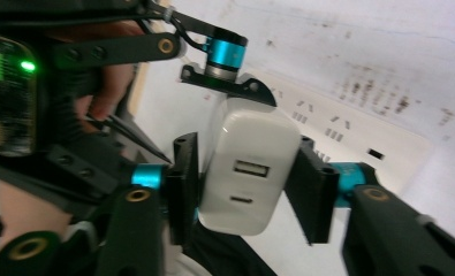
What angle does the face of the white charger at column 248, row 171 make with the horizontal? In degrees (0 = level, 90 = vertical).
52°
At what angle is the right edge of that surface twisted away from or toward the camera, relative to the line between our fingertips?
Away by 2°
